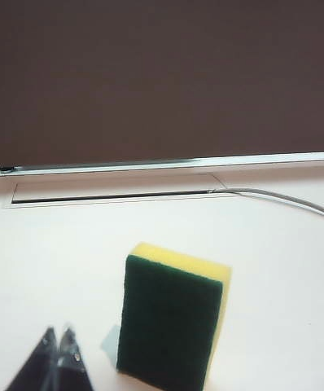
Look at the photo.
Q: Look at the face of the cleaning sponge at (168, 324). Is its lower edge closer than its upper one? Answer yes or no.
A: No.
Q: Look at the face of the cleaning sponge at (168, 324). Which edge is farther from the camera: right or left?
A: The left edge.
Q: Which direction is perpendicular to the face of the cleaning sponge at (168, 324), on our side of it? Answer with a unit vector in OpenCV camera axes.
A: (-0.31, 0.25, -0.92)
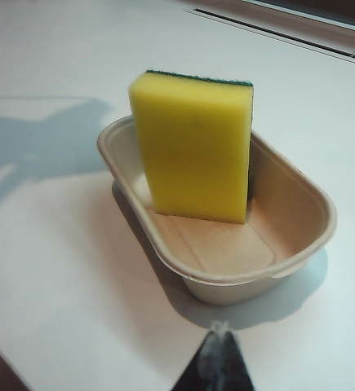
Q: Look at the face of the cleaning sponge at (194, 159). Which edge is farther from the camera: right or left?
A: The left edge.
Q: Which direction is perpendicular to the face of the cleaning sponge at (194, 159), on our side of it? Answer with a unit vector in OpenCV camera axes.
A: (-0.25, 0.70, -0.67)
